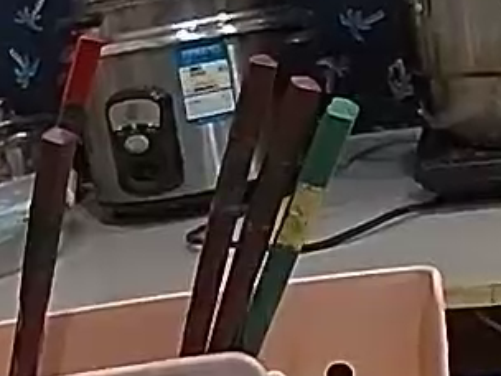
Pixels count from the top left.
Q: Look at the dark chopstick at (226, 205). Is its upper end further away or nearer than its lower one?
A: Nearer.
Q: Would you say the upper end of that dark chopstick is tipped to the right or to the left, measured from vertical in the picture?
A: Right.
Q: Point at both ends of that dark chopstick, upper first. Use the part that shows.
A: (267, 55) and (190, 356)
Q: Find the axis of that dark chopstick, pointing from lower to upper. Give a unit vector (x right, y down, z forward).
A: [0.22, -0.89, -0.39]
